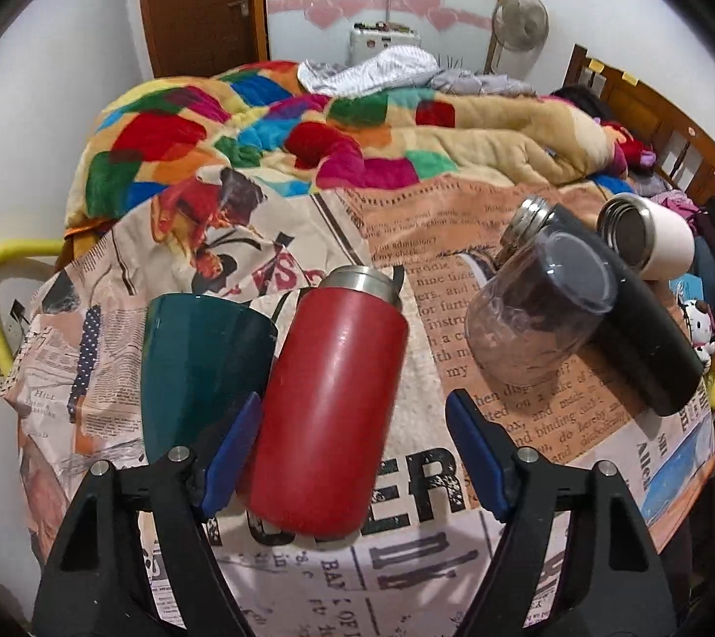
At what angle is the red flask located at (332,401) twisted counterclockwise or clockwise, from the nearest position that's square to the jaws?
18° clockwise

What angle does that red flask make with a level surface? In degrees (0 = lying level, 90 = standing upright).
1°

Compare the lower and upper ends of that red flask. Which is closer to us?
lower

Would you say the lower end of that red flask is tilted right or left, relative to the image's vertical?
left

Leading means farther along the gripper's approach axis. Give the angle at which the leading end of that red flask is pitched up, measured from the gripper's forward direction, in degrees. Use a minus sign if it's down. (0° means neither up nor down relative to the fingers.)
47

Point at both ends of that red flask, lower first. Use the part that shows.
(296,533) and (369,267)

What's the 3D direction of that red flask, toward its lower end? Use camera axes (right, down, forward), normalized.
(-0.23, 0.86, -0.45)

